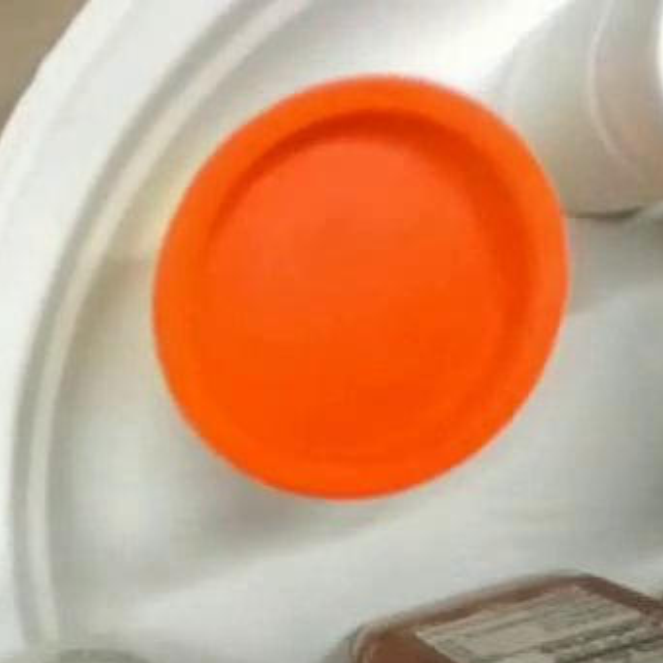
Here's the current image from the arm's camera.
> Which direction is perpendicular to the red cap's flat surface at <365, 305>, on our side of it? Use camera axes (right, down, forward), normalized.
x=0.18, y=-0.01, z=-0.98
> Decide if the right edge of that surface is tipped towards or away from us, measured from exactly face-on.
Away.
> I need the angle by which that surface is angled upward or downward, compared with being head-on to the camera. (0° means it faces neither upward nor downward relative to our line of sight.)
Up by 1 degree.
